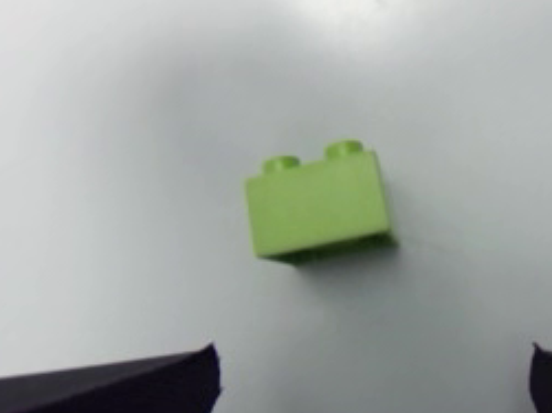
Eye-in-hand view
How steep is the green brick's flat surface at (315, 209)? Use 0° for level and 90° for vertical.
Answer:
1 degree
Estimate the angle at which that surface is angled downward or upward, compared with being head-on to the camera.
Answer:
8 degrees upward
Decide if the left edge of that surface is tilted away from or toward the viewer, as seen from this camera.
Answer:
away from the viewer
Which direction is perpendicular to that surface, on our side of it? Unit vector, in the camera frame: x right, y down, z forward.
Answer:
[-0.30, -0.15, -0.94]
